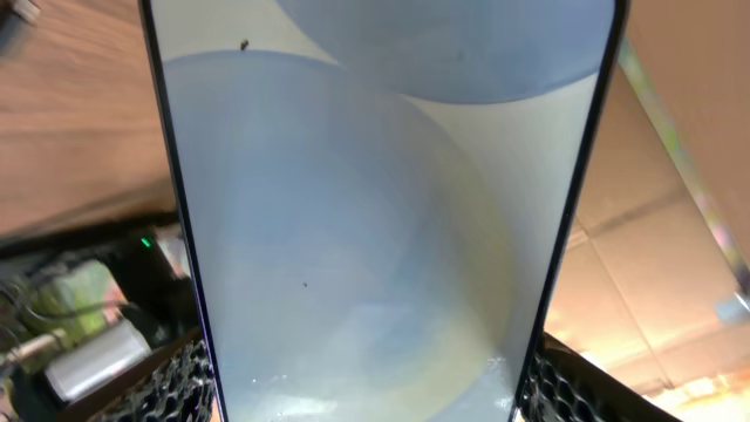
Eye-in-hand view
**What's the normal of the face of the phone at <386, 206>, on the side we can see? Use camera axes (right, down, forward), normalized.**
(-0.03, 0.36, -0.93)

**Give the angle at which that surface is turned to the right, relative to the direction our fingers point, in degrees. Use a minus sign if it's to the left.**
-1

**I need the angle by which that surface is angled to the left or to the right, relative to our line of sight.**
0°

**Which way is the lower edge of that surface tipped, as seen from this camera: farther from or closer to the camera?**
Farther from the camera

